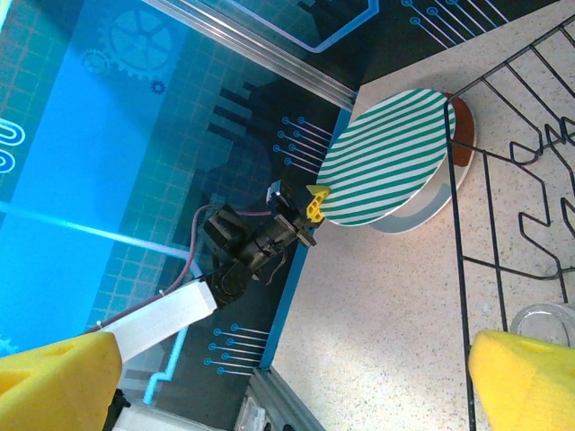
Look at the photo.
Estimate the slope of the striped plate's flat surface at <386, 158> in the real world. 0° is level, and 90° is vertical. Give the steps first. Normal (right, down, forward): (-0.74, -0.46, -0.48)
Up: (-0.86, -0.31, -0.41)
Result: 12°
